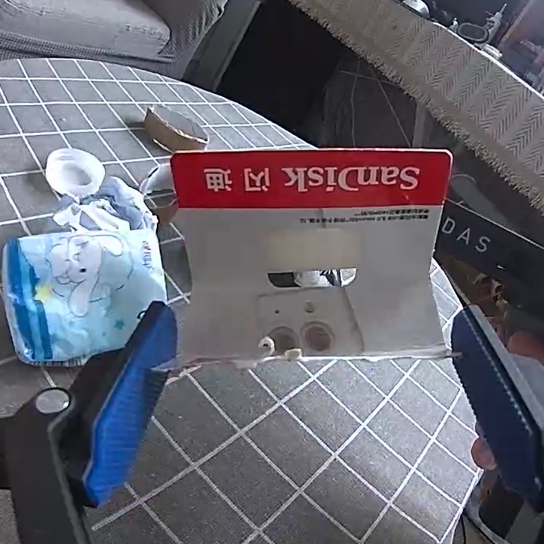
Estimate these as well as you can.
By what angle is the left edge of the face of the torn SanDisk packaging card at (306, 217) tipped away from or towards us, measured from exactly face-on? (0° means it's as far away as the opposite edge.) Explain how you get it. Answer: Normal (right, down, forward): [-0.09, 0.62, -0.78]
Result: away by 2°
